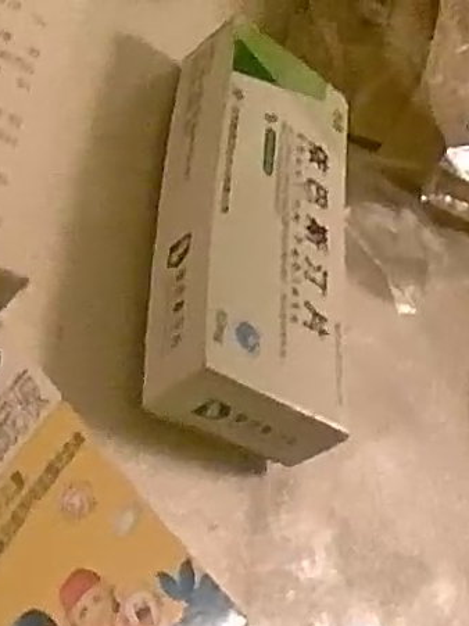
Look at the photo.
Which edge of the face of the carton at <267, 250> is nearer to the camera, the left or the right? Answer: the left edge
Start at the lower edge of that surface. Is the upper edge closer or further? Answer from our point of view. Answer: further
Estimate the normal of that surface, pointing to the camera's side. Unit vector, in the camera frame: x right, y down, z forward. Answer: [0.71, -0.42, -0.57]
